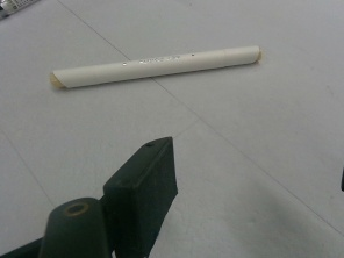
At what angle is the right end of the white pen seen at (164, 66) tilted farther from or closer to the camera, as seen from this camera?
4° closer.
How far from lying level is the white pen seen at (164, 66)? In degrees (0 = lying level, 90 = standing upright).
1°.
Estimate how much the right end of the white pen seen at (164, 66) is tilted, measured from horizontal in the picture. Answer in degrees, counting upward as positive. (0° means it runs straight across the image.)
8
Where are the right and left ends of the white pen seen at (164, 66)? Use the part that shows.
(261, 53) and (51, 81)
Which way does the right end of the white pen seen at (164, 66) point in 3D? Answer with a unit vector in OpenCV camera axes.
[0.98, -0.18, -0.07]
